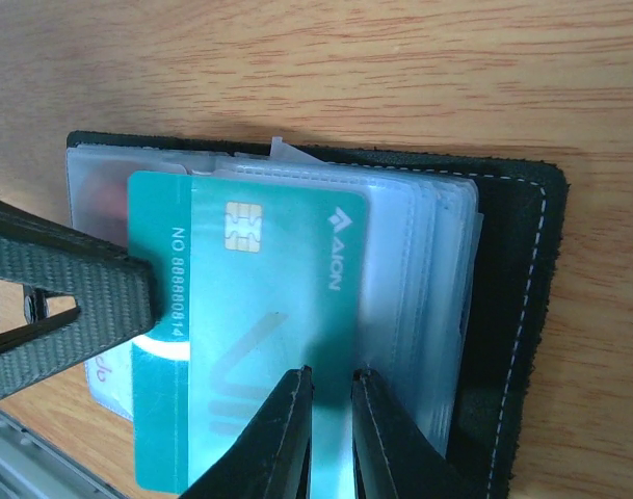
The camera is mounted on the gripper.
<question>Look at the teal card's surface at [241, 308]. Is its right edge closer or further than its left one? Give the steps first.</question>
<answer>Normal (right, down, forward): [-0.29, 0.18, -0.94]
Result: Closer</answer>
